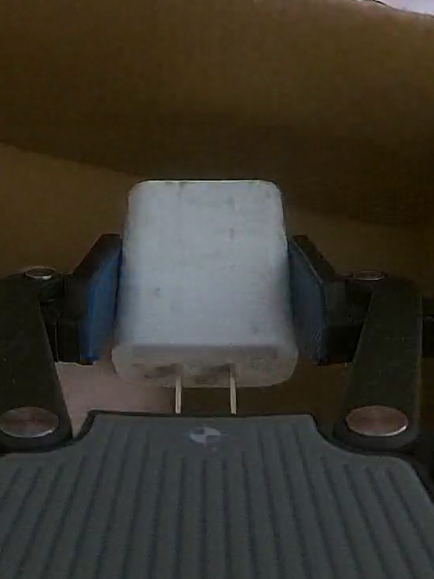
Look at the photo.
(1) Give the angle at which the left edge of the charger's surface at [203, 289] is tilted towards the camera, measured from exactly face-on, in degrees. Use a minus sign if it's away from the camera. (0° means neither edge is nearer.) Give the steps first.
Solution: Normal (right, down, forward): (0.09, -0.47, -0.88)
Result: 5
